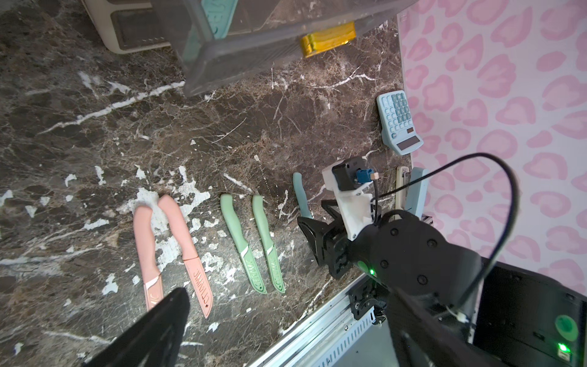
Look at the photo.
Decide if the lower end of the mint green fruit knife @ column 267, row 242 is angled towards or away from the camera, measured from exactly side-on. Away.
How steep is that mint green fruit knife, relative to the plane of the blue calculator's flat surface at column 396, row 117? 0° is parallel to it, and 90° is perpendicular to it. 11°.
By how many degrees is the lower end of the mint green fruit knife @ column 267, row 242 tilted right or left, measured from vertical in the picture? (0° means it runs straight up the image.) 15° right.
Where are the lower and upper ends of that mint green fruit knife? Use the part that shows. column 281, row 293 and column 254, row 195
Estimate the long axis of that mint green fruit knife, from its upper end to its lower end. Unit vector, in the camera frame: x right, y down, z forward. [0.22, 0.94, 0.26]
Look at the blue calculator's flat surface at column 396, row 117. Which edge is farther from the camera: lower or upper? Upper.
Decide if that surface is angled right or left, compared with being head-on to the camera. Right.
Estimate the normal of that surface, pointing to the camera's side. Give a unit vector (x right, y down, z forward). [0.51, -0.10, -0.85]
